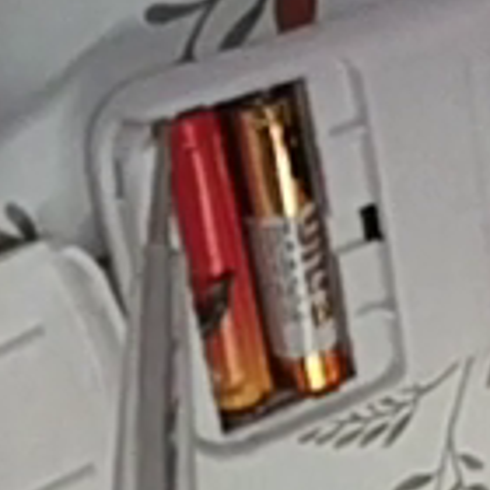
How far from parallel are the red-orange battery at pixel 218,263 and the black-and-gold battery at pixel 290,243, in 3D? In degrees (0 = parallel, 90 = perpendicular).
0°.

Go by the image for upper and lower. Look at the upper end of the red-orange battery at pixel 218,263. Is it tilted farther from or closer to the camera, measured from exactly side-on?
Closer.

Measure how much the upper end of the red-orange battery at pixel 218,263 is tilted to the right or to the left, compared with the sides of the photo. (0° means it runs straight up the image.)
Left by 11°.

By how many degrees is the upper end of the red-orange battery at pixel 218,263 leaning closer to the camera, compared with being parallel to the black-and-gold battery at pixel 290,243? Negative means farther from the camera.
0

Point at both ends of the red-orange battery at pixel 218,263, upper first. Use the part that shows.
189,112 and 247,415

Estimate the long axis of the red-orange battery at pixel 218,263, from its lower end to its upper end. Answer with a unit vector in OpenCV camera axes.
[-0.17, -0.92, -0.35]

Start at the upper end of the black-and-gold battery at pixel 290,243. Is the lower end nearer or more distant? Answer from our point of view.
More distant.

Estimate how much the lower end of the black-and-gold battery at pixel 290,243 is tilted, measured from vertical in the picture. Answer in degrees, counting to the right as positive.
9

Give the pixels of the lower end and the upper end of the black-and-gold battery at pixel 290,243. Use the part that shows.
314,395 and 264,92

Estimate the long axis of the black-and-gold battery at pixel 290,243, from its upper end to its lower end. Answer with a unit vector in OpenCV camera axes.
[0.17, 0.92, 0.34]

